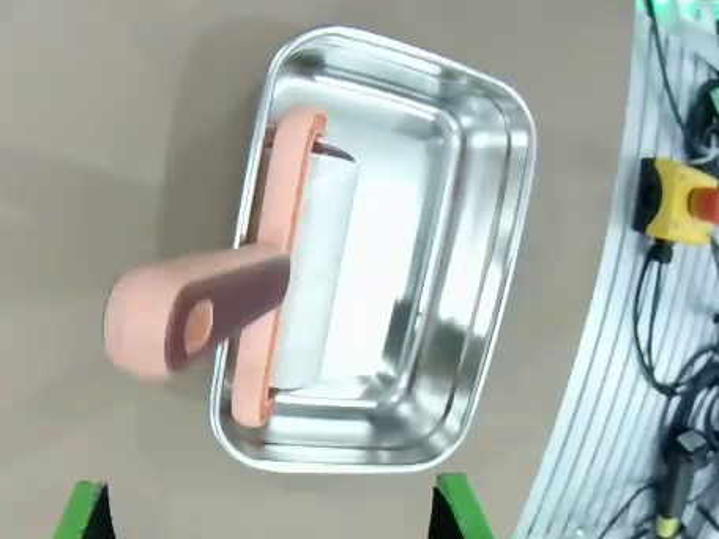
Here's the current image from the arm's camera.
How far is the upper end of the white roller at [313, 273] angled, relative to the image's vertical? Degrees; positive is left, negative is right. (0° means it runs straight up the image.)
-10
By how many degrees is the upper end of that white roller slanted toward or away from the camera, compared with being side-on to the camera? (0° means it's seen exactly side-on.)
Toward the camera by 7 degrees
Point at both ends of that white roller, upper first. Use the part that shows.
[334, 156] and [292, 391]
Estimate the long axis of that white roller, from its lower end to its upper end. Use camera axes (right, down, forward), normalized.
[0.19, -0.98, -0.09]
